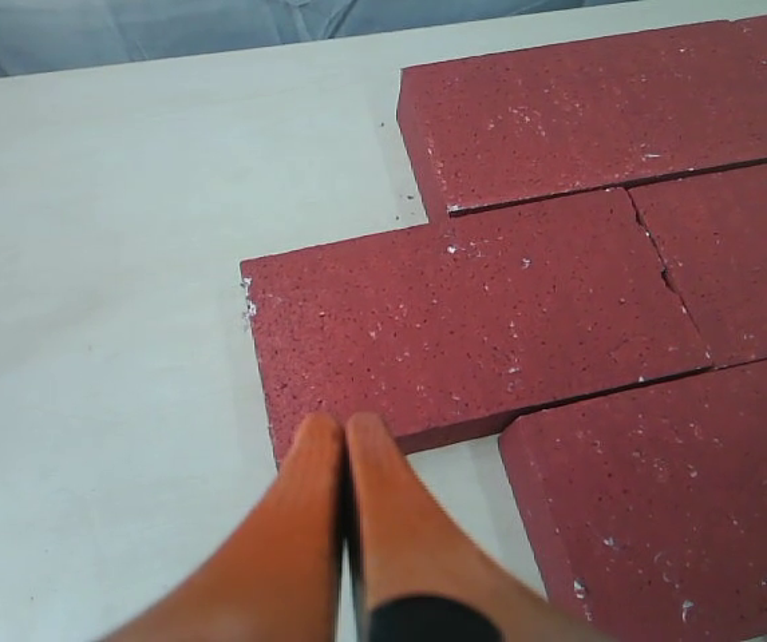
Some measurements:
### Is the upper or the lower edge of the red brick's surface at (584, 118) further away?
the upper edge

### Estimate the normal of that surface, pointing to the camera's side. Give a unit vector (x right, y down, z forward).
[0.07, -0.41, -0.91]

